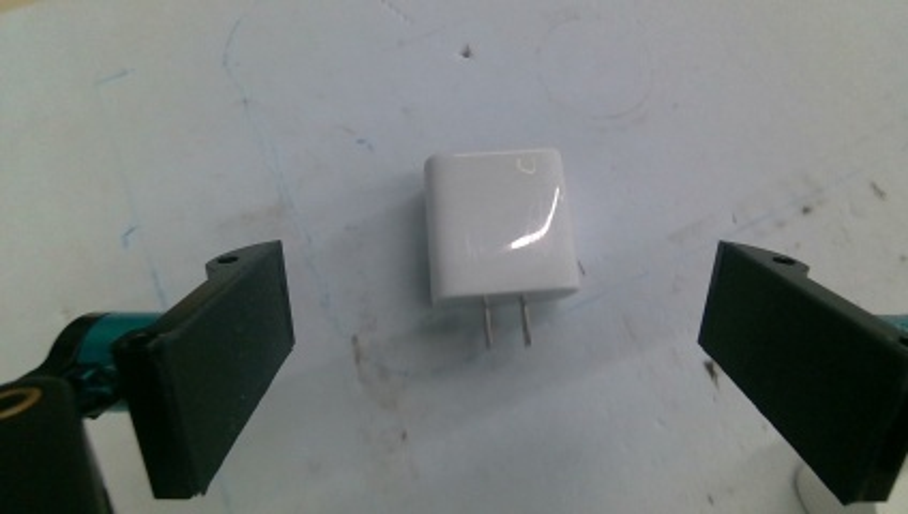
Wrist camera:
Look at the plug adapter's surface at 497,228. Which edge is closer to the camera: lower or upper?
lower
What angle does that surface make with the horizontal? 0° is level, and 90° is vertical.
2 degrees
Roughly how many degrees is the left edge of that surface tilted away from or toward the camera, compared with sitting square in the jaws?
2 degrees toward
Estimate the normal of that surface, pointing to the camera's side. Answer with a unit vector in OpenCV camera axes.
x=0.03, y=-0.22, z=-0.98
